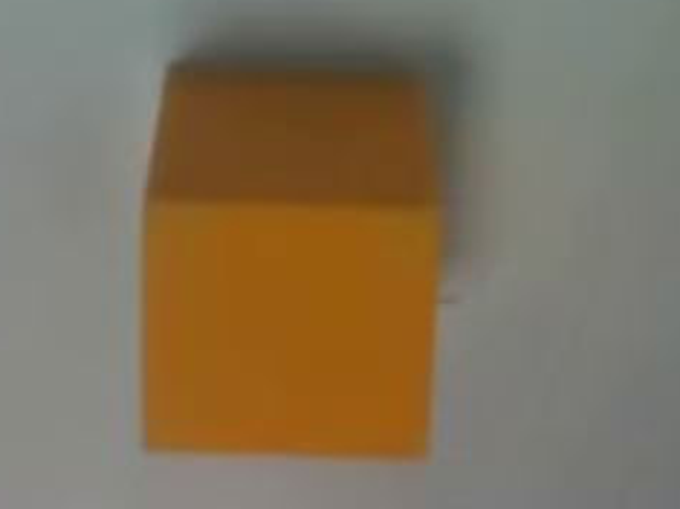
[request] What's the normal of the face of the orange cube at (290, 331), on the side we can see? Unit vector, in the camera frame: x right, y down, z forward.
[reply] (0.03, 0.53, -0.85)
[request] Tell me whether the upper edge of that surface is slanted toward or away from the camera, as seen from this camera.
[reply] toward
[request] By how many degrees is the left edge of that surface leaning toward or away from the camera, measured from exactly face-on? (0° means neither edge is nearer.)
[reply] 0°
